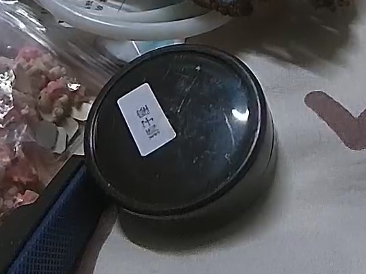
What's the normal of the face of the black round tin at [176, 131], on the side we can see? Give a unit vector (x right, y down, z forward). x=-0.34, y=-0.39, z=-0.86
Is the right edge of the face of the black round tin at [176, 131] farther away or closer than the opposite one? Closer.
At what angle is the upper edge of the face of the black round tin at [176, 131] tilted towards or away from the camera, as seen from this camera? Away by 25°.
